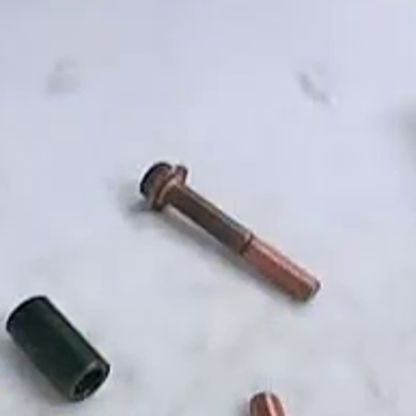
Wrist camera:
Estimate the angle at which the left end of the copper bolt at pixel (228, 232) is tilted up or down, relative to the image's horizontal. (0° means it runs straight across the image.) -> up by 37 degrees
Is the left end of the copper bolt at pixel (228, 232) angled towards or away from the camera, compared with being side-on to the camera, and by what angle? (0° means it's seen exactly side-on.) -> away from the camera by 18 degrees
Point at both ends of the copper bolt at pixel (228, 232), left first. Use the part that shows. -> (147, 171) and (313, 296)
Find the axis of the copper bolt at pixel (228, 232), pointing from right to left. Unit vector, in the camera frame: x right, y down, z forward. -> [-0.75, -0.58, 0.34]
